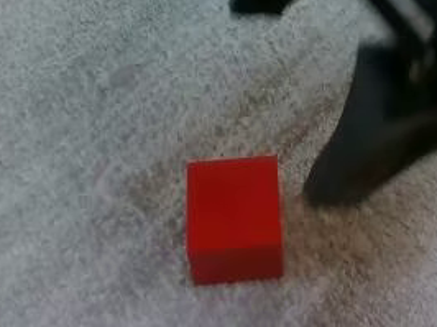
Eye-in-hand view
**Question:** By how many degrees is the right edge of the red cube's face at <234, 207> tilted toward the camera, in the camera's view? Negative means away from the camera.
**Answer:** 2

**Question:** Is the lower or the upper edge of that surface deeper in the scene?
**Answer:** the upper edge

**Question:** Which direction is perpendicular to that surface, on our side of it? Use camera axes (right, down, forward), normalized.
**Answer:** x=-0.05, y=-0.46, z=-0.89

